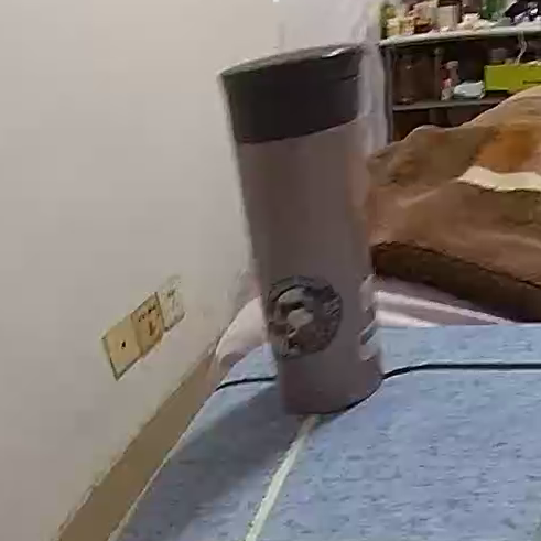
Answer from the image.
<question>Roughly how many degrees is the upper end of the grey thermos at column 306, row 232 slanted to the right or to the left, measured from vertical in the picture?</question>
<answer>7 deg to the left</answer>
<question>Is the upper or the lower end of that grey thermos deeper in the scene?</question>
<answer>The lower end</answer>
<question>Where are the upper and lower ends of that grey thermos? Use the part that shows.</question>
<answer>column 292, row 51 and column 337, row 413</answer>
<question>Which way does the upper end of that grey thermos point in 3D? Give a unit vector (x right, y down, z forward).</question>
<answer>x=-0.21, y=-0.93, z=-0.31</answer>
